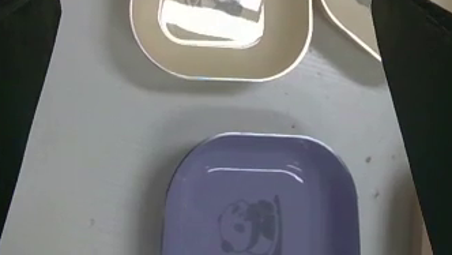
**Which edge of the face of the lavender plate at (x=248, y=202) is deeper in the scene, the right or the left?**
the right edge

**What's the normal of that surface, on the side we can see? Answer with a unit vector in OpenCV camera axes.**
(0.29, 0.04, -0.96)

